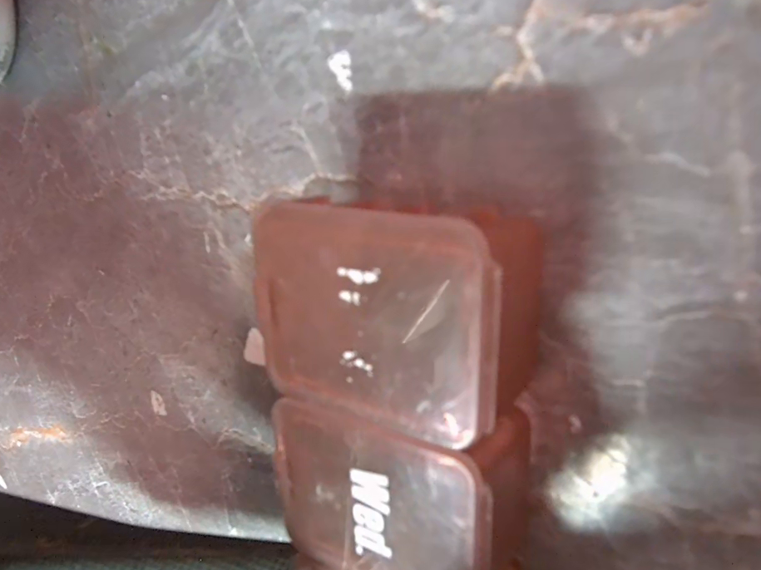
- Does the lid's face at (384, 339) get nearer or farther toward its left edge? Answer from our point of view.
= farther
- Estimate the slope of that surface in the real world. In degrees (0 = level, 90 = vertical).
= 1°
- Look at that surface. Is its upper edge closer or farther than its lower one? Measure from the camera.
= closer
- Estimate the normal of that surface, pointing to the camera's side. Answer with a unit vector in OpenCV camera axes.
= x=-0.59, y=0.19, z=-0.78
